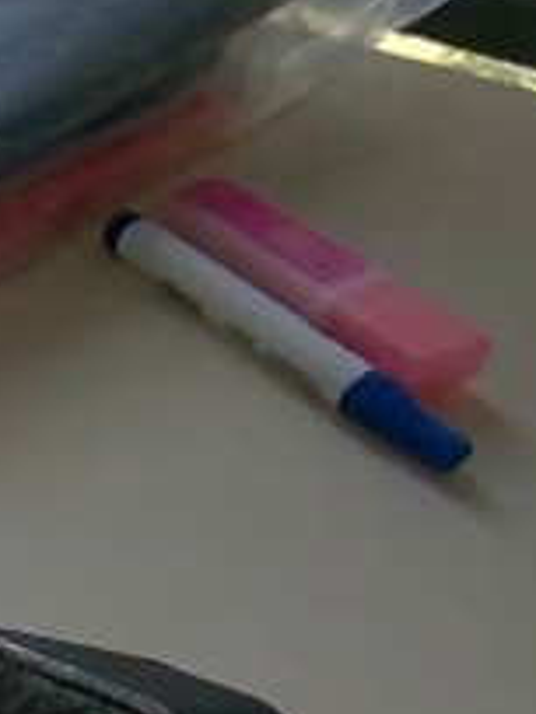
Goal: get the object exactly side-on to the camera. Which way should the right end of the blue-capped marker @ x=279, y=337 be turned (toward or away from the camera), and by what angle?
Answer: Turn it away from the camera by 30°
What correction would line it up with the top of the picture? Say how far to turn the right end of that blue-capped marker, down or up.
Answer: Turn it up by 35°
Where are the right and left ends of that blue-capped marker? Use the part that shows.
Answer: x=460, y=463 and x=111, y=220
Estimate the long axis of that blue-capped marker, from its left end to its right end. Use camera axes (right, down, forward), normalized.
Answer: x=0.67, y=0.56, z=-0.49
